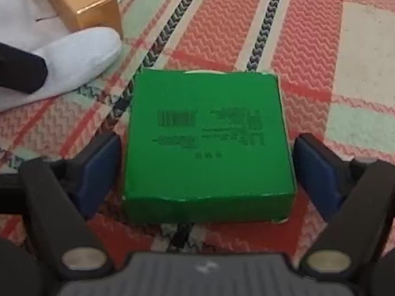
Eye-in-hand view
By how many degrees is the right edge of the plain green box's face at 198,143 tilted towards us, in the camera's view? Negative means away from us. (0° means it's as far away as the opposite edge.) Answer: 2
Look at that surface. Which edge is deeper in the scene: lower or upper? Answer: the upper edge
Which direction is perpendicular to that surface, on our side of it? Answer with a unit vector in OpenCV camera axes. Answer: x=-0.03, y=-0.55, z=-0.84
